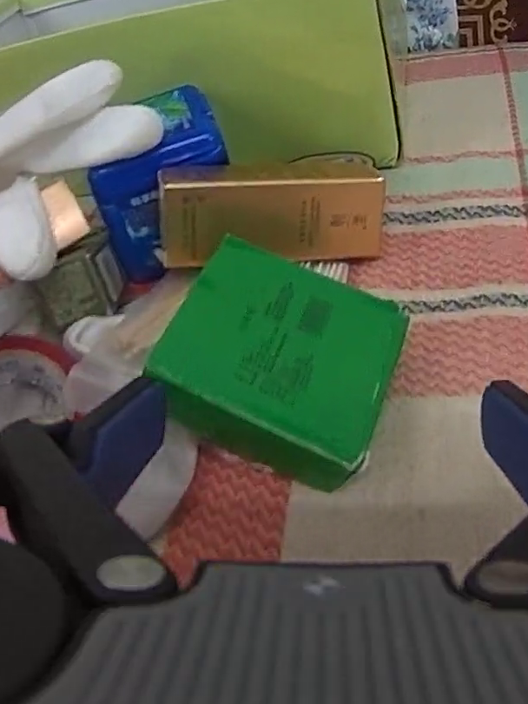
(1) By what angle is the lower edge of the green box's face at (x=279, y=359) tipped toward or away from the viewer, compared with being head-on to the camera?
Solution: 31 deg toward
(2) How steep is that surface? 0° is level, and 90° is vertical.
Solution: 25 deg
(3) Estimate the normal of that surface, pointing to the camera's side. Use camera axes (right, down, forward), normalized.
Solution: (0.16, -0.52, -0.84)
